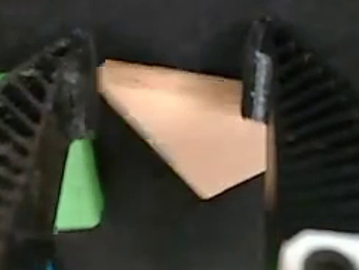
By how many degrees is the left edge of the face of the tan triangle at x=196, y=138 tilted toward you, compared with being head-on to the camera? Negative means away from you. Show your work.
Normal (right, down, forward): (-0.04, 0.73, -0.69)
Result: -2

